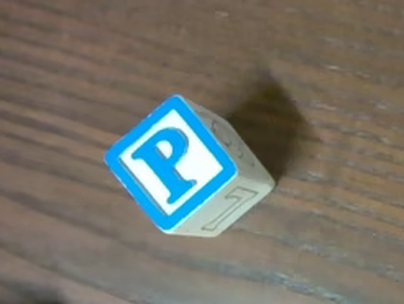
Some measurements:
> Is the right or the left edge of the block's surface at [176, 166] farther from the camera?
Left
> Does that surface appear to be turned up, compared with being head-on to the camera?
Yes
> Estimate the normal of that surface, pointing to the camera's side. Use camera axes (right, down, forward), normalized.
x=-0.47, y=-0.15, z=-0.87
